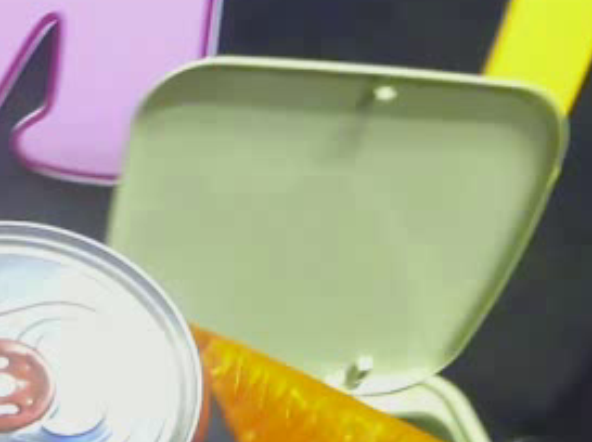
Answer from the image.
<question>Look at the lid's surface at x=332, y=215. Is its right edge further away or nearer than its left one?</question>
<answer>further away</answer>
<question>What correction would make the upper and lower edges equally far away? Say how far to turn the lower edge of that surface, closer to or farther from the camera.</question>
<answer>turn it closer to the camera by 32 degrees</answer>
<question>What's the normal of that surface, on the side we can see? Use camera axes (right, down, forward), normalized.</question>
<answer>x=0.20, y=0.52, z=-0.83</answer>
